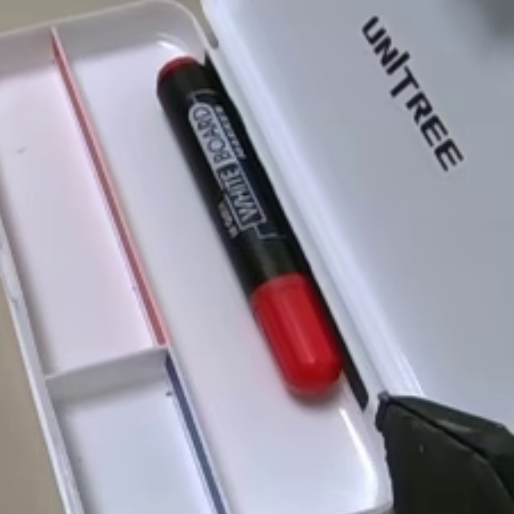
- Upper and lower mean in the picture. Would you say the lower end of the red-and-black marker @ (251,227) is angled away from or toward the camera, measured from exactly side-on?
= toward the camera
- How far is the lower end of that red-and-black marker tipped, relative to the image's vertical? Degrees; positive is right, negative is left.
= 24
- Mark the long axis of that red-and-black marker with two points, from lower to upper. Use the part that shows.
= (324,392) and (176,59)
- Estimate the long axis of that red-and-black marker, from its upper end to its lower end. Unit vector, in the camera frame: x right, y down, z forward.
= (0.36, 0.81, -0.47)
